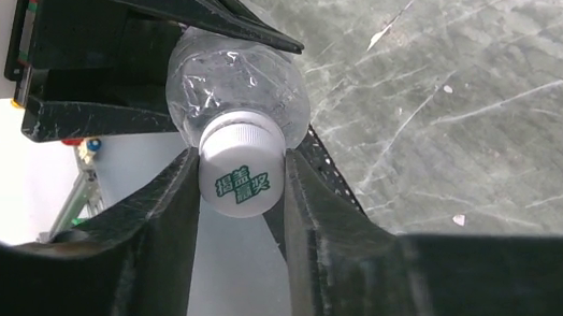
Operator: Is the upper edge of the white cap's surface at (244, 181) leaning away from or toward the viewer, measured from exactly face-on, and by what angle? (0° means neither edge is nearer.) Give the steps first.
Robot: Normal (right, down, forward): [0.17, 0.47, -0.87]
Result: 31° toward
